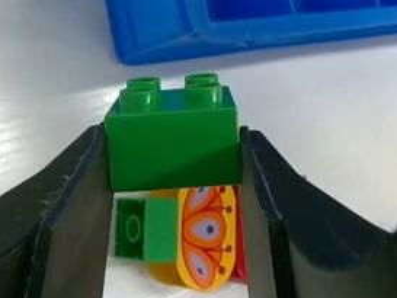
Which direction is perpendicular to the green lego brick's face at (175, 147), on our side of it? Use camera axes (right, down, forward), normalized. x=0.03, y=0.24, z=-0.97
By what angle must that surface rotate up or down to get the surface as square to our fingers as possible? Turn it 44° down.
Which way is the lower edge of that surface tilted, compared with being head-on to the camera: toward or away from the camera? Away.
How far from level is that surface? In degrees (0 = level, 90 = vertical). 39°.
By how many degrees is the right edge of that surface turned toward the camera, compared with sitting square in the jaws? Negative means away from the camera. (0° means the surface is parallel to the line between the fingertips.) -2
